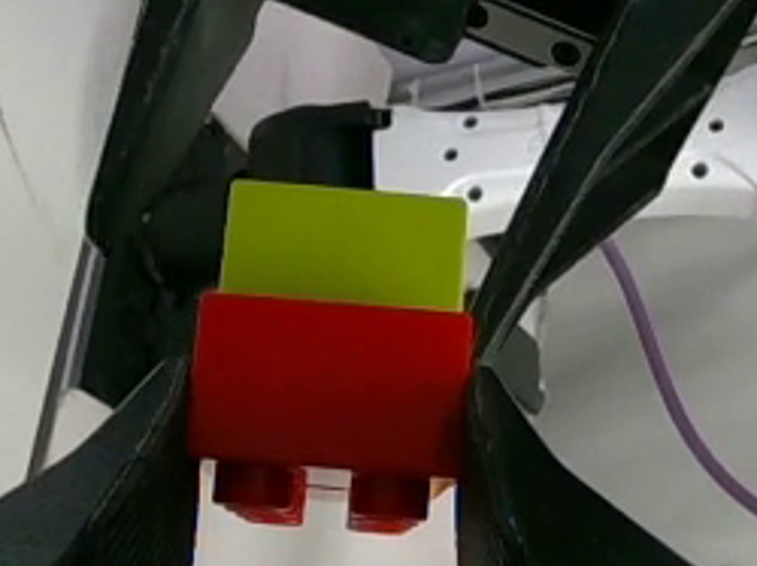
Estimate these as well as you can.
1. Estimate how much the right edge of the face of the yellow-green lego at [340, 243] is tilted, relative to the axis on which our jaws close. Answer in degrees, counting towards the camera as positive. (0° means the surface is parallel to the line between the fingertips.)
-2
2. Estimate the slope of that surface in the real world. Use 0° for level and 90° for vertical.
61°
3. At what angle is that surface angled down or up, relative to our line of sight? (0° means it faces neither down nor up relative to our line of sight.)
up by 15°
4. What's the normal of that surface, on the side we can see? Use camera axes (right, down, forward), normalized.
x=0.03, y=-0.22, z=-0.98
